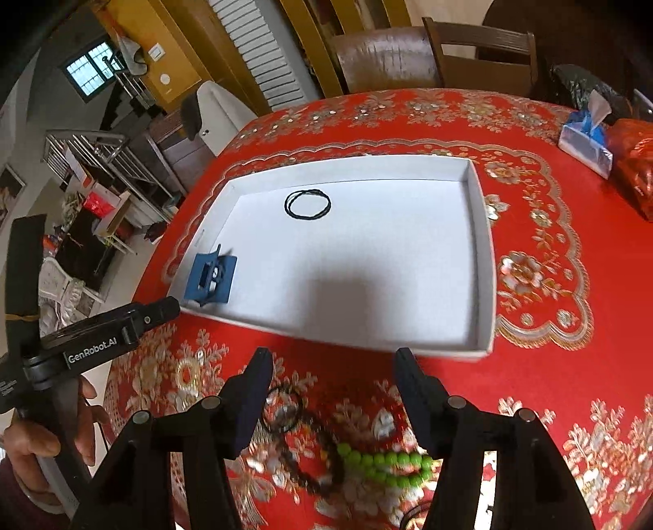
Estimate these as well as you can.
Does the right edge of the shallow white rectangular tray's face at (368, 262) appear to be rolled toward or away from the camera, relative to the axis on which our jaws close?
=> Toward.
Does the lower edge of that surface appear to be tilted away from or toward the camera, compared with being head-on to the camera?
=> Toward.
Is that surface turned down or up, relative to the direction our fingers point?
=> Up.
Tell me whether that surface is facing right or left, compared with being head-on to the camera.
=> Left.
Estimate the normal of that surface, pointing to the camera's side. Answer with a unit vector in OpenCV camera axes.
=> [-0.31, -0.51, -0.80]
